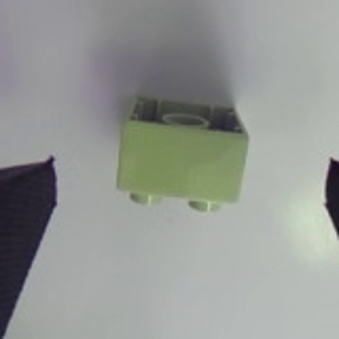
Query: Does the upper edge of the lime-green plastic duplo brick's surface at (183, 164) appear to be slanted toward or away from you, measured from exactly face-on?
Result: Toward me
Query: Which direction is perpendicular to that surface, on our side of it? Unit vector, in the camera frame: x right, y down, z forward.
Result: (-0.02, 0.34, -0.94)
